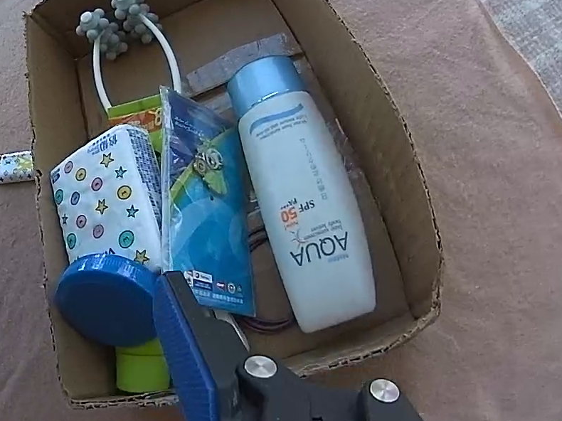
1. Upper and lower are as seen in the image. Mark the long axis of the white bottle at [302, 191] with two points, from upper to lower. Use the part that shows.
[256, 59] and [332, 326]
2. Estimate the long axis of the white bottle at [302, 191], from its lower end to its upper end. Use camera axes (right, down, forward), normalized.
x=-0.25, y=-0.91, z=0.34
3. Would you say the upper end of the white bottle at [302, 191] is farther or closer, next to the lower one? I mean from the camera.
Farther.
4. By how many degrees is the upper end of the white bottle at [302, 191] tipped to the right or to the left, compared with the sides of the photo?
16° left.
